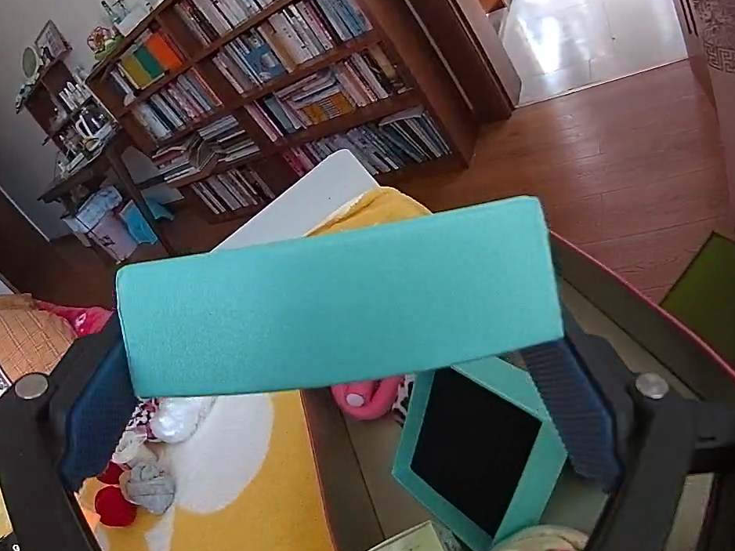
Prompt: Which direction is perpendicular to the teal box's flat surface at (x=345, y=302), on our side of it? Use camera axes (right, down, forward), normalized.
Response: x=0.01, y=0.04, z=-1.00

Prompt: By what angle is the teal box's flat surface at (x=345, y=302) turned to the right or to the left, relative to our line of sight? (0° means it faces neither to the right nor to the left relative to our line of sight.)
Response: To the left by 2°.

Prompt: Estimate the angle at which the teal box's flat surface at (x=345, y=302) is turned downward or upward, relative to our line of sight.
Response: Downward by 5°.

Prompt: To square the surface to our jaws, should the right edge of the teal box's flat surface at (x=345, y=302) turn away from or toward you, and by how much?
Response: Turn it away from me by 3°.

